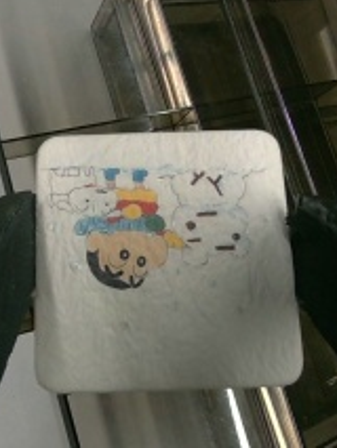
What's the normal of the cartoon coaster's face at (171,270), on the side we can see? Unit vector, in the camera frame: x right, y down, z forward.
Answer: x=0.07, y=-0.06, z=-1.00
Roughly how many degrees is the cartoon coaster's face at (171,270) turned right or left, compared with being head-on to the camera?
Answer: 5 degrees right.
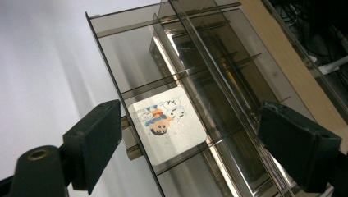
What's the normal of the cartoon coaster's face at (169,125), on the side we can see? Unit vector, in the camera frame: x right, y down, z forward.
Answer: x=0.18, y=-0.32, z=-0.93
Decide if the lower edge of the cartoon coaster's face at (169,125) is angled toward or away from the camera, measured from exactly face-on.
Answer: Toward the camera.
